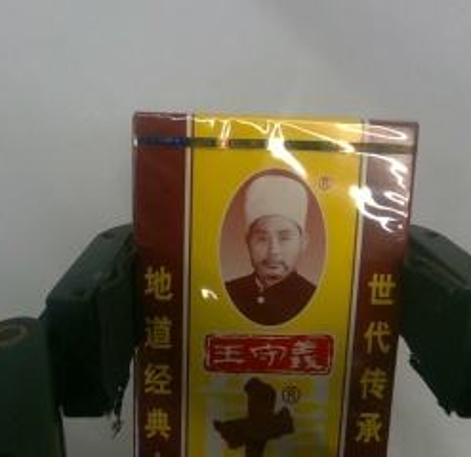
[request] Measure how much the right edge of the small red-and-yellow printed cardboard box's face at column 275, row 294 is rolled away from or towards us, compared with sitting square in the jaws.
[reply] Towards us by 1°.
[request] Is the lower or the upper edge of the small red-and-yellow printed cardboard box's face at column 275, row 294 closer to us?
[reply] The upper edge.
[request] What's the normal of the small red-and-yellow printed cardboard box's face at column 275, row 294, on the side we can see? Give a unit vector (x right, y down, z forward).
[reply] (0.01, 0.11, -0.99)
